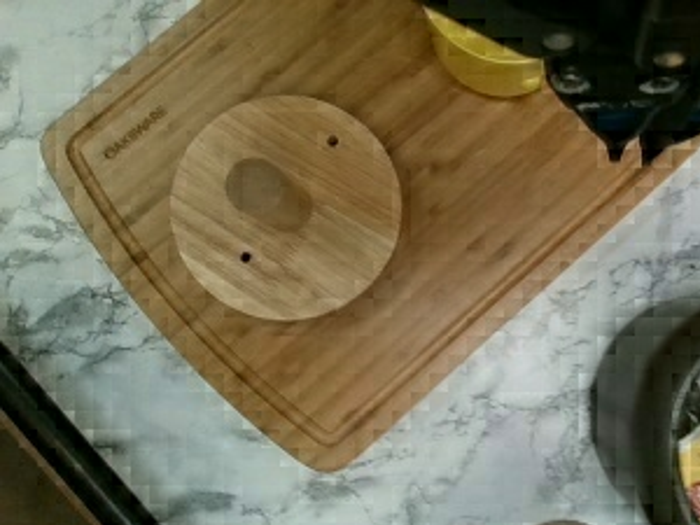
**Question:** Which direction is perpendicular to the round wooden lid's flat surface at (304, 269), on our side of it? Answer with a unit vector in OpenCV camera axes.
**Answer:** x=-0.16, y=-0.09, z=-0.98

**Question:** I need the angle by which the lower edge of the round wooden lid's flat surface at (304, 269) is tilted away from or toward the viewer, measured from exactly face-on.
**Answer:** 5° toward

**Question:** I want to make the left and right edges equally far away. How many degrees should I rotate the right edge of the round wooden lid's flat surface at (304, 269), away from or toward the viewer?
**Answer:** turn it 13° away from the viewer

